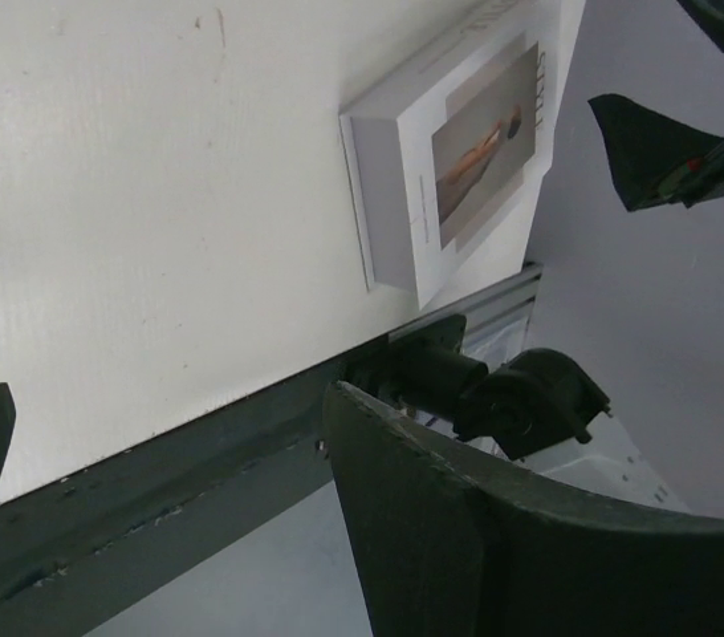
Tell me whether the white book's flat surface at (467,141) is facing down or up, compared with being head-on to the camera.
down
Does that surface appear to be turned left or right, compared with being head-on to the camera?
right
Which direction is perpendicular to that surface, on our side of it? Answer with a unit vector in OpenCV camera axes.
(0.81, 0.29, -0.51)
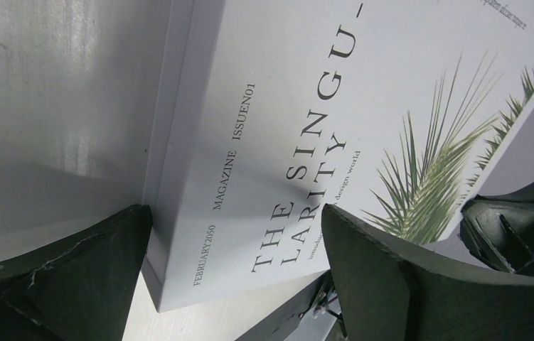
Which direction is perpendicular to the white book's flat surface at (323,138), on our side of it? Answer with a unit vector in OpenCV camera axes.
(0.56, 0.44, -0.70)
